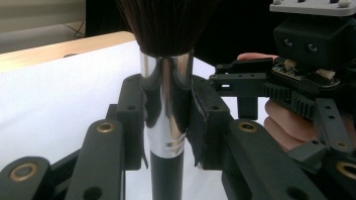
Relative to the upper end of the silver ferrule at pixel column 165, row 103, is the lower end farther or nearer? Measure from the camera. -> farther
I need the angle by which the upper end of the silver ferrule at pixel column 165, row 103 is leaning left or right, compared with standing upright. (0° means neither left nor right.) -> left by 16°
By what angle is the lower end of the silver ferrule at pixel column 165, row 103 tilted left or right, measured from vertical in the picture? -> right by 1°
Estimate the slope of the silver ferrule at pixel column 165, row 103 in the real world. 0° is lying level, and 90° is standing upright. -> 73°
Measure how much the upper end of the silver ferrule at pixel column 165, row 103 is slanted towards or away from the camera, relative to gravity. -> away by 3°
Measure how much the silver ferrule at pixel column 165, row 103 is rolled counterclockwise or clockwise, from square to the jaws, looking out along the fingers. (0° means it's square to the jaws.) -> counterclockwise by 3°
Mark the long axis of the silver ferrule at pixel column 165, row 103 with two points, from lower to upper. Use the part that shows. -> column 166, row 158 and column 164, row 51
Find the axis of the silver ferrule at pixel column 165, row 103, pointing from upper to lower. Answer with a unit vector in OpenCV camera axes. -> (-0.01, 0.87, 0.48)
